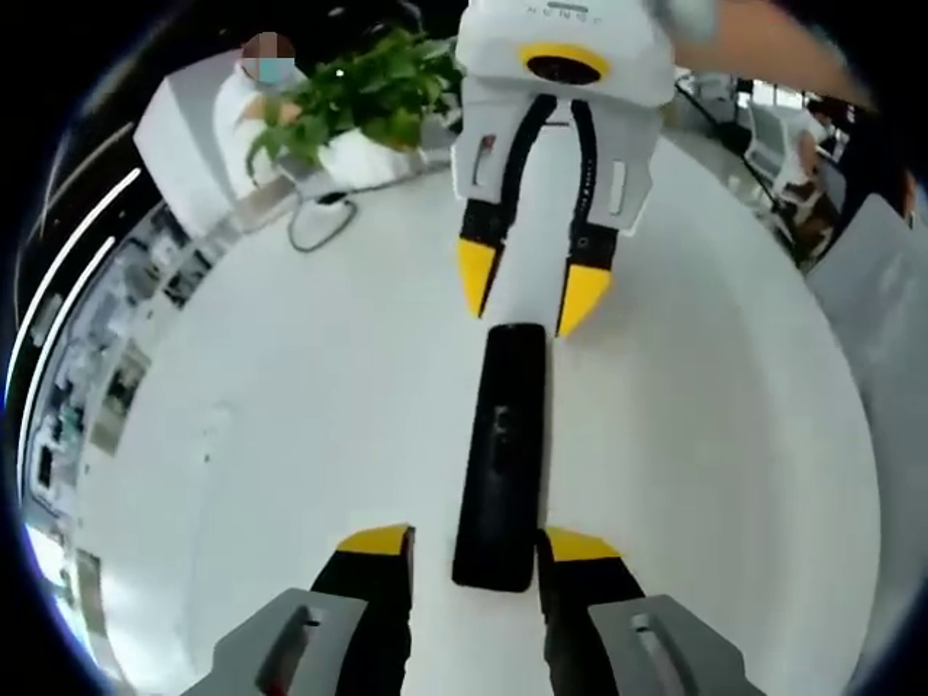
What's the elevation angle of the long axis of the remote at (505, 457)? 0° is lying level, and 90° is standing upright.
2°
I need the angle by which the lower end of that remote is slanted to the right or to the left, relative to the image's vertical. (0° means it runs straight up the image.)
5° to the left
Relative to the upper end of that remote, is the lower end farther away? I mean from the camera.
no
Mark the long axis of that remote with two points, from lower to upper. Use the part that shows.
(491, 590) and (514, 322)
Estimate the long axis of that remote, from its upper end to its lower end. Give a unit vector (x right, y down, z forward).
x=-0.13, y=0.83, z=-0.55
